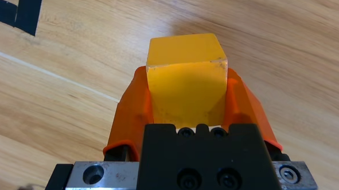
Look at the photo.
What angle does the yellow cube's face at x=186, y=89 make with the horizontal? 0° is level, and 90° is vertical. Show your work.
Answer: Normal (right, down, forward): x=0.00, y=0.55, z=-0.84
Up: x=-0.14, y=0.41, z=-0.90
Result: 12 degrees
